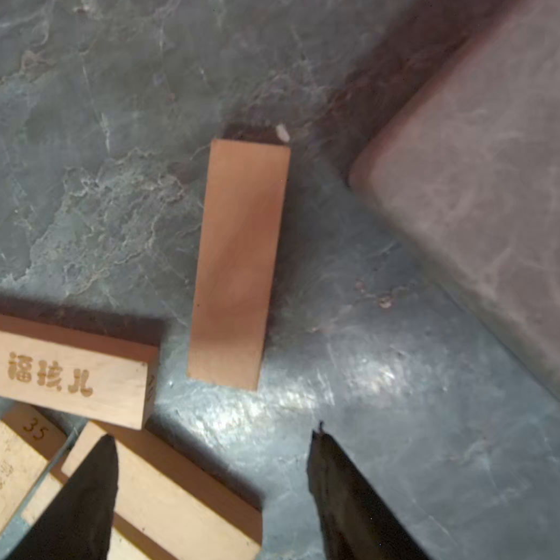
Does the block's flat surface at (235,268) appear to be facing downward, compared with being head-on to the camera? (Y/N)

Y

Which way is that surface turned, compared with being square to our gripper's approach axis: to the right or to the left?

left

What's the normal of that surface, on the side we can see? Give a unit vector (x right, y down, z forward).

x=0.00, y=0.19, z=-0.98

